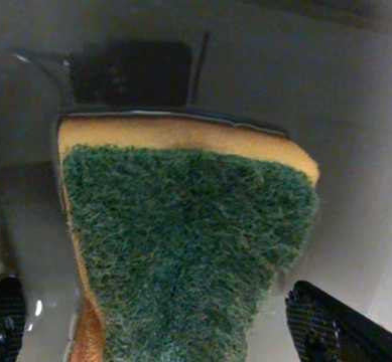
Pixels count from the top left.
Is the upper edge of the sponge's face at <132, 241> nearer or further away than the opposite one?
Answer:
Nearer
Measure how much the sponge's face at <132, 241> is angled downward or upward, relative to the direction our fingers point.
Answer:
10 deg up
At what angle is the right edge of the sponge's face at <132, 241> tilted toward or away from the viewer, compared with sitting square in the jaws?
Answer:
4 deg away
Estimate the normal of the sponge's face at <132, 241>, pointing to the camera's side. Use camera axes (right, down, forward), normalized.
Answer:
[0.19, 0.28, -0.94]
